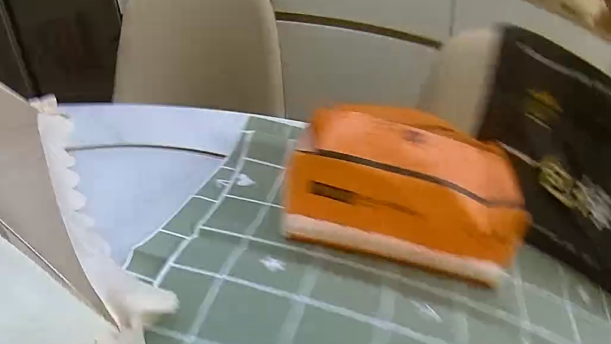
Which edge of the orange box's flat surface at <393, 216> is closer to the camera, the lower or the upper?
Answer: The upper edge.
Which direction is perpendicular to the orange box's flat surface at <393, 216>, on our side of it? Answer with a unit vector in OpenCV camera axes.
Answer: (-0.16, 0.37, -0.91)
